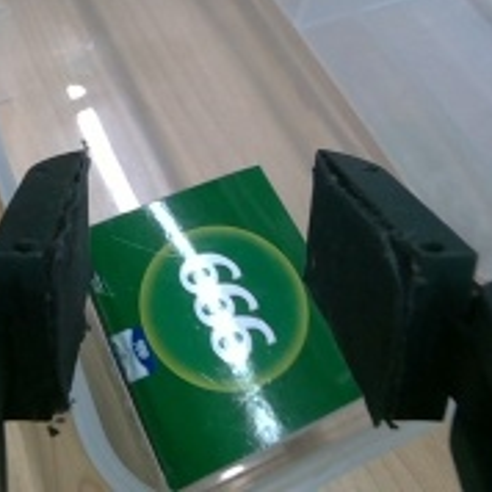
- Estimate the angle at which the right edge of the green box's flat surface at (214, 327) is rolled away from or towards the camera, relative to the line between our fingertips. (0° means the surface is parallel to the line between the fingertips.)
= 2° away from the camera
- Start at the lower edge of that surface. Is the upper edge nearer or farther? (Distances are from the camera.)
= farther
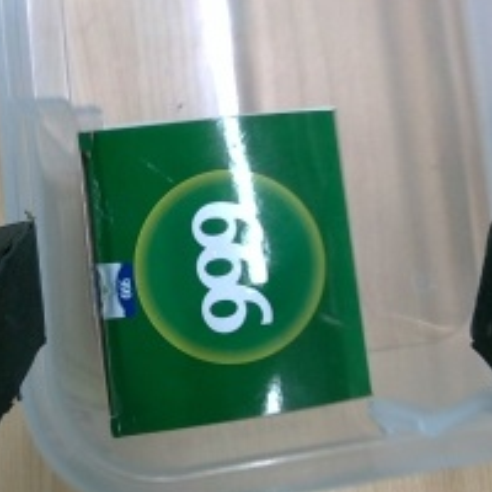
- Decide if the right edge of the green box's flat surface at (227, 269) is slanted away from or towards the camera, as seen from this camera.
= away from the camera
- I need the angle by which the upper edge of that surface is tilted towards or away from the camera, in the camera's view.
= 2° towards the camera
